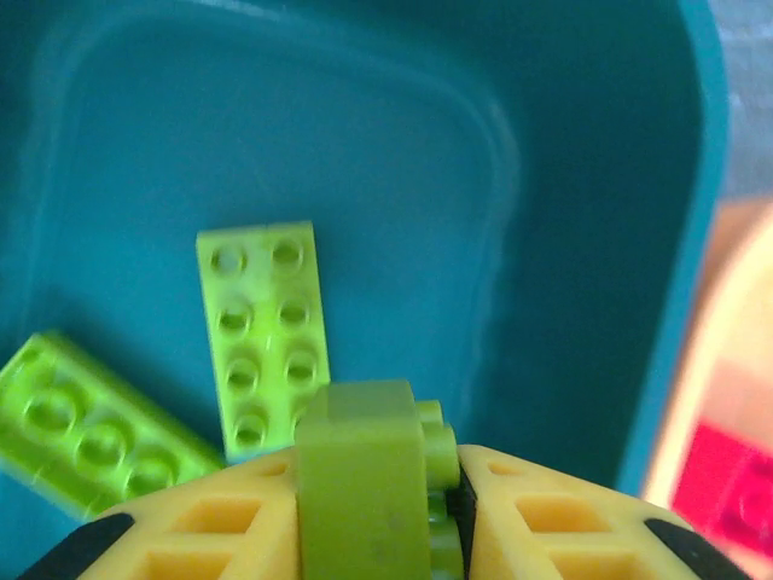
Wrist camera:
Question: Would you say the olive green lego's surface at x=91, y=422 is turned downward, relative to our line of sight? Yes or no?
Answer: Yes

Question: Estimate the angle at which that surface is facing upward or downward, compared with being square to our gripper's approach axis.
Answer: 18° upward

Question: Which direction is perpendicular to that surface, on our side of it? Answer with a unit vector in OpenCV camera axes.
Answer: [0.16, 0.13, -0.98]

